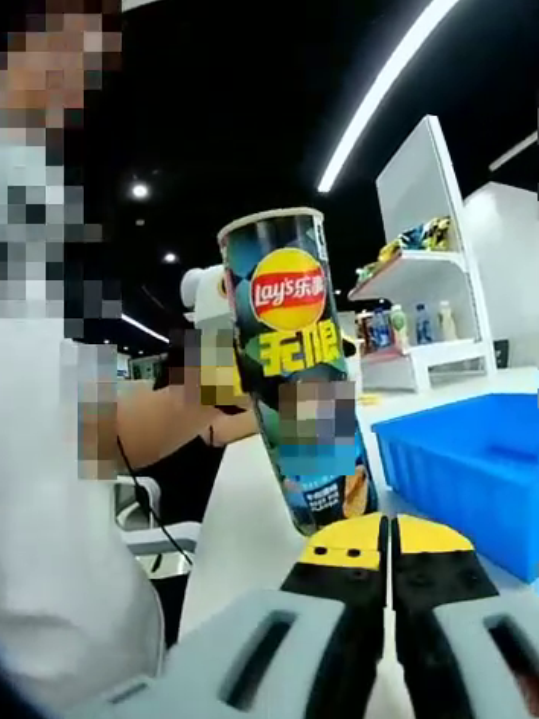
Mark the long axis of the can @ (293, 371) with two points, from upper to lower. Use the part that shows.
(271, 210) and (332, 528)
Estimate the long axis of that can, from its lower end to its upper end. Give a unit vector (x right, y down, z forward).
(-0.19, -0.97, -0.14)
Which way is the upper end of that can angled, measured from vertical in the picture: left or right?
left
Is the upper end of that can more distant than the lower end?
no
